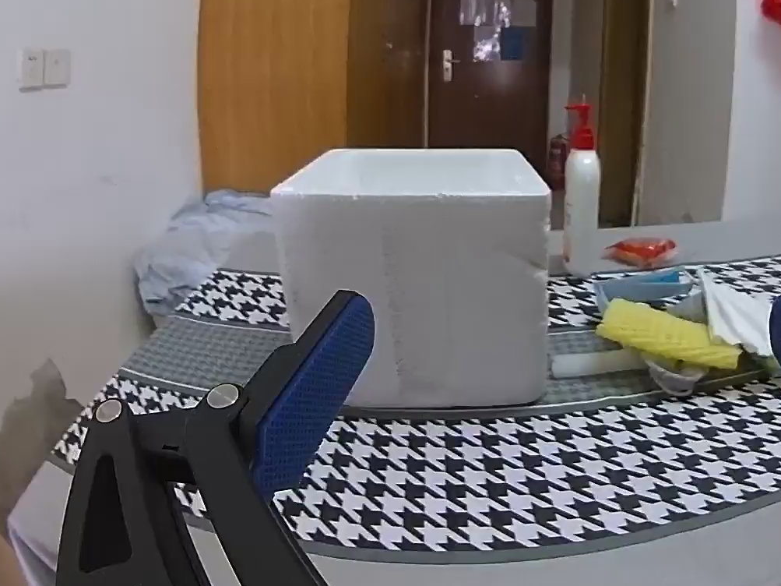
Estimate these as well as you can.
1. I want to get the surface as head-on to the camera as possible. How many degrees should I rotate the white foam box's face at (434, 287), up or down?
turn it 26° up
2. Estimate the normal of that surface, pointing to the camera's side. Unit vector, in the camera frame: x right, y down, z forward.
[-0.10, 0.44, -0.89]
